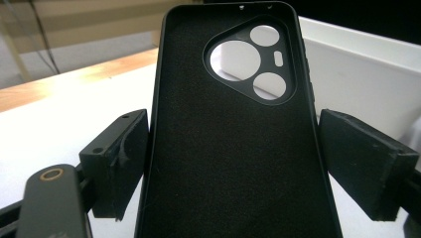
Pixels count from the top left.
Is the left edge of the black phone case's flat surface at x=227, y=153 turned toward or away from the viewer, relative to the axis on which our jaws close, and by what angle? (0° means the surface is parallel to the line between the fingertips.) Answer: 1° toward
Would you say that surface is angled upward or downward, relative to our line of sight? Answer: up
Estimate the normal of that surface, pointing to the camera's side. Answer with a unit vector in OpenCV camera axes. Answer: (0.02, -0.42, -0.91)
